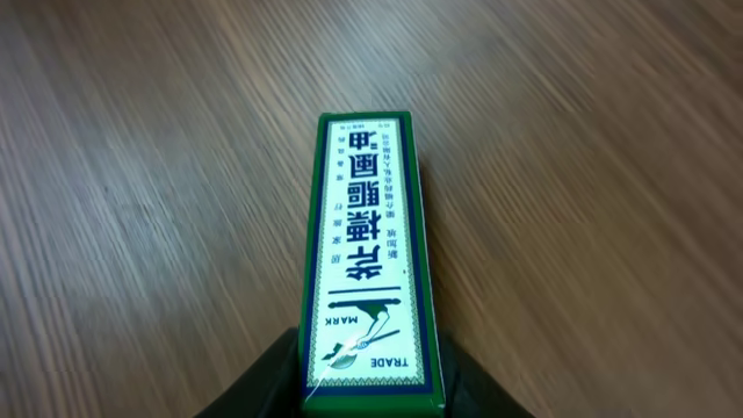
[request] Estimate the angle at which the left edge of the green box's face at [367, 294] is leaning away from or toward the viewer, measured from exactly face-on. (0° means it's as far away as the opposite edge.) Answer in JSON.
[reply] {"direction": "away", "degrees": 4}
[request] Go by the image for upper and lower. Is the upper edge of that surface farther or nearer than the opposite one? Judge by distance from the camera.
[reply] farther
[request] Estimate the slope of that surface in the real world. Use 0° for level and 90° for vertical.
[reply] 31°
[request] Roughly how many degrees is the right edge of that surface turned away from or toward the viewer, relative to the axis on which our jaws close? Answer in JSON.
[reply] {"direction": "toward", "degrees": 3}
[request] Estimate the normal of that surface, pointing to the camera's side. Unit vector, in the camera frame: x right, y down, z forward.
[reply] x=-0.05, y=-0.62, z=-0.78
